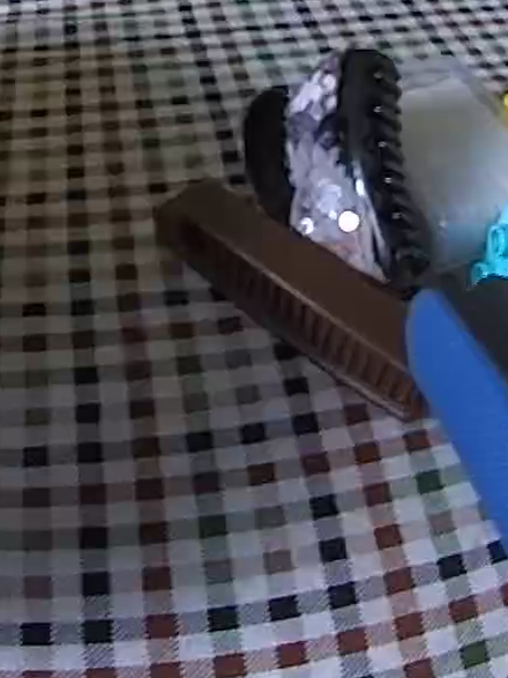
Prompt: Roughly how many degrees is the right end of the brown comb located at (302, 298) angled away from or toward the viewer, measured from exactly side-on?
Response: toward by 21 degrees

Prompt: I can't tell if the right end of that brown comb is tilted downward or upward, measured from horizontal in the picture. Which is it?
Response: down

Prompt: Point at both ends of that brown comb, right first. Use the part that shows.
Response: (434, 400) and (171, 193)

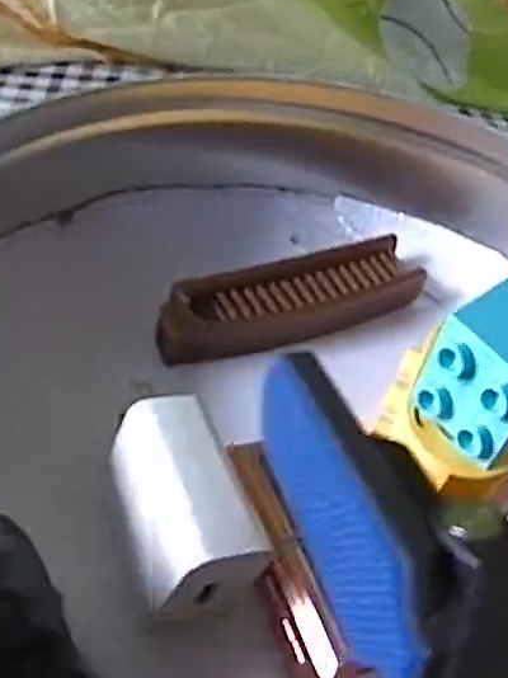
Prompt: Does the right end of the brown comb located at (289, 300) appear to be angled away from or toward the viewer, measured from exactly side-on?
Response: away

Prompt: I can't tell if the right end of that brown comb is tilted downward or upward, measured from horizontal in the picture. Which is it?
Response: up

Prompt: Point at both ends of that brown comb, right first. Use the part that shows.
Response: (422, 263) and (154, 333)

